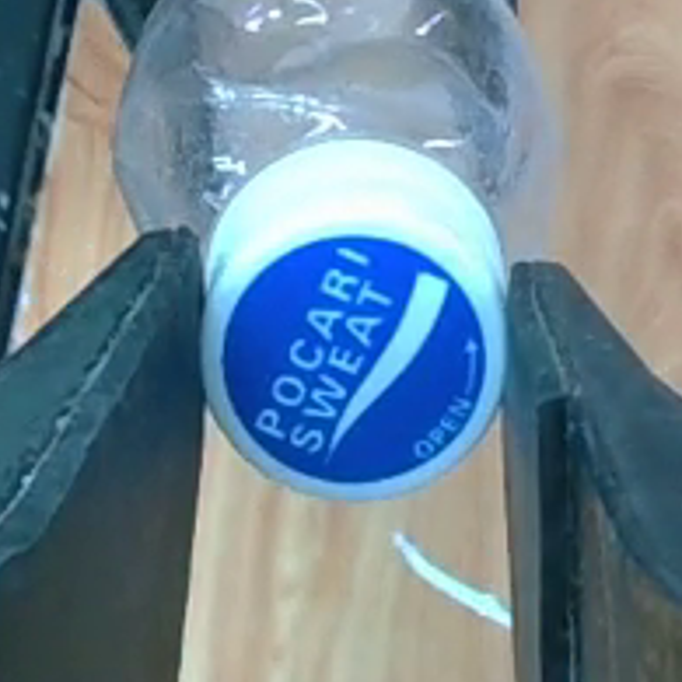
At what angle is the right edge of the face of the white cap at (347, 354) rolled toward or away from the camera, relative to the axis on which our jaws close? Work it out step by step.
Normal (right, down, forward): [-0.03, 0.37, -0.93]
Line between the fingertips: [1.00, 0.00, -0.06]
Result: 2° away from the camera.

